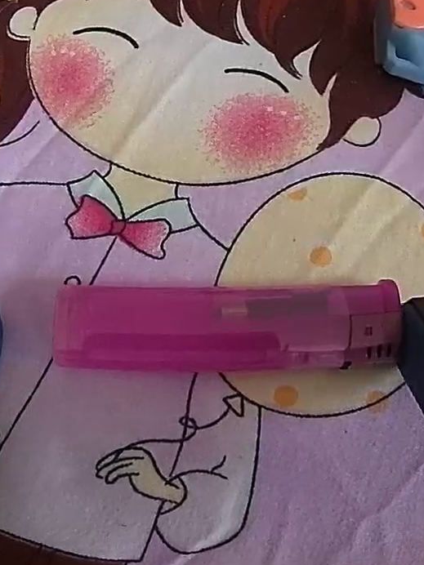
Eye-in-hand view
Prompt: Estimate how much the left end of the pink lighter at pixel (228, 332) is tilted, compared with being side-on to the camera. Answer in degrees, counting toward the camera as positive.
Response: 6

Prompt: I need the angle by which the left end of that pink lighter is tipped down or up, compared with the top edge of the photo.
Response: down by 2 degrees

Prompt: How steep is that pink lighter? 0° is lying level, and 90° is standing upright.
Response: 1 degree

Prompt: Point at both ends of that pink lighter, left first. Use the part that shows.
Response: (52, 332) and (402, 318)

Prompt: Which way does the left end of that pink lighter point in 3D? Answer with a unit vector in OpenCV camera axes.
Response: [-1.00, 0.03, -0.07]

